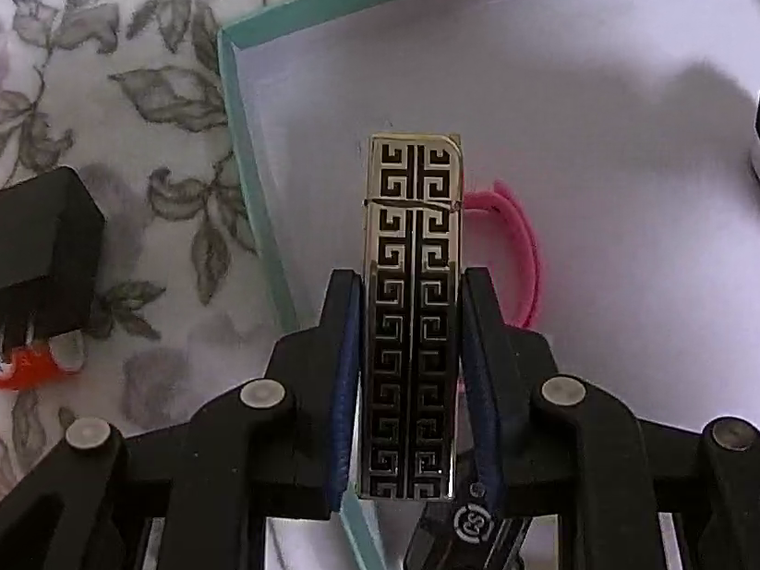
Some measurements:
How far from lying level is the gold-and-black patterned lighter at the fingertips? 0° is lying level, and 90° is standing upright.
8°
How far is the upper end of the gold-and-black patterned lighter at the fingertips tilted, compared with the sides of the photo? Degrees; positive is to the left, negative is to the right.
-3
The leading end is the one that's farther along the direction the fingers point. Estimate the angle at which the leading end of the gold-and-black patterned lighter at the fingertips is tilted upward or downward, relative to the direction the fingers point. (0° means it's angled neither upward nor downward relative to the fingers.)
up by 59°
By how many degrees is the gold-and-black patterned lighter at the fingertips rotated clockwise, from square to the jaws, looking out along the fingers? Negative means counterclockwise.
3
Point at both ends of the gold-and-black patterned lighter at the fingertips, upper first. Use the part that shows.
(420,133) and (403,501)
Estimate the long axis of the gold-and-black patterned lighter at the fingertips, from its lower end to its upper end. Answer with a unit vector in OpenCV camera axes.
[0.05, -1.00, 0.02]
